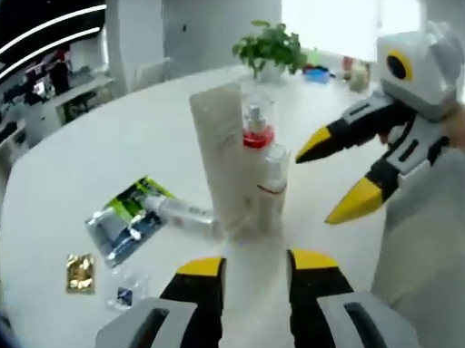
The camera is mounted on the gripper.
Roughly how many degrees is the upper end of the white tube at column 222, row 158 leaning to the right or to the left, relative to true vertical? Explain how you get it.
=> Ends: upper column 215, row 85; lower column 233, row 231
Axis, lower to upper (right, down, forward): (-0.08, -0.79, -0.61)
Up: (-0.04, -0.77, -0.64)
Result: 2 degrees left.
